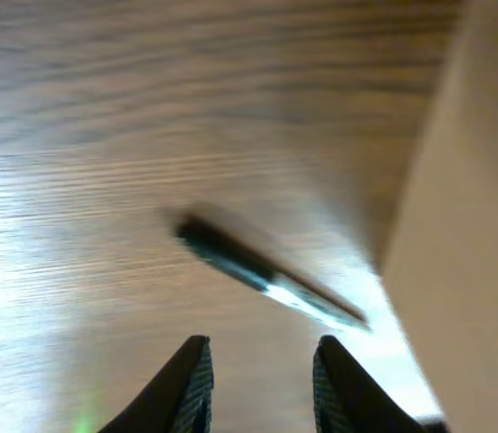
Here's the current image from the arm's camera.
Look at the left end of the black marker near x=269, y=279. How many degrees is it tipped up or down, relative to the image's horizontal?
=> up by 30°
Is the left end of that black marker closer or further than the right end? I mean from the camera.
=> closer
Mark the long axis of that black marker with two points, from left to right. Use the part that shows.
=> x=177, y=227 and x=365, y=334
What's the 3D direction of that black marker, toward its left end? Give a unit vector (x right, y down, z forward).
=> [-0.73, -0.49, -0.48]
